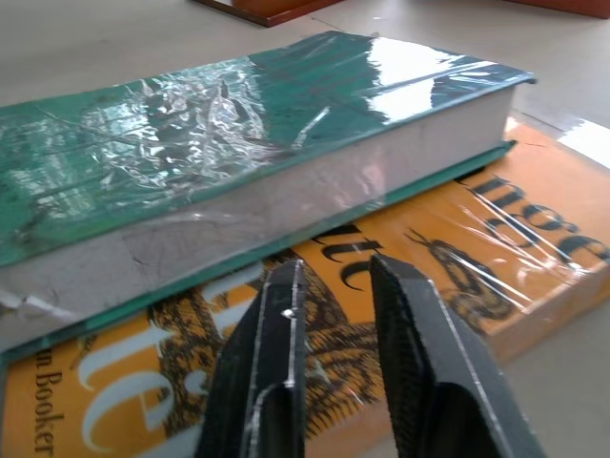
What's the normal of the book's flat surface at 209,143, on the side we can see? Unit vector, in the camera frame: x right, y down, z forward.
[-0.12, -0.77, -0.63]
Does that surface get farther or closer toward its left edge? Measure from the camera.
farther
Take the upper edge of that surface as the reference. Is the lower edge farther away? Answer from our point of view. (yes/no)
no
